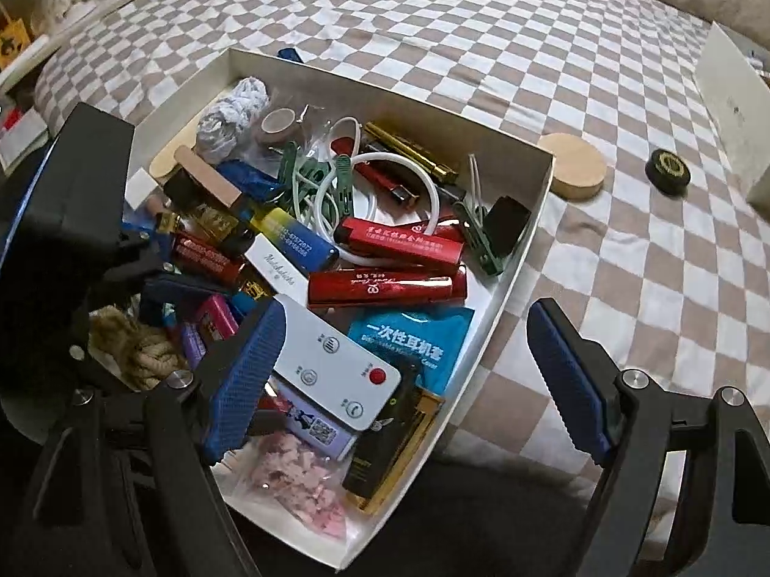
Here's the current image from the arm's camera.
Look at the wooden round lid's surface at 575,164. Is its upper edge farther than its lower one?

Yes.

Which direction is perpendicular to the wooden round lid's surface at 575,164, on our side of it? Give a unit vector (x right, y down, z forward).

(-0.01, -0.49, -0.87)

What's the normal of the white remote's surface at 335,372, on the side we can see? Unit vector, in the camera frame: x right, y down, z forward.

(-0.09, -0.26, -0.96)

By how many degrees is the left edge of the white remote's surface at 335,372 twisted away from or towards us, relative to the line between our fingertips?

2° away from us.

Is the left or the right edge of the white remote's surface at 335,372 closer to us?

The right edge.

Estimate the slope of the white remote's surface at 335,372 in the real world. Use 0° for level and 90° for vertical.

12°.

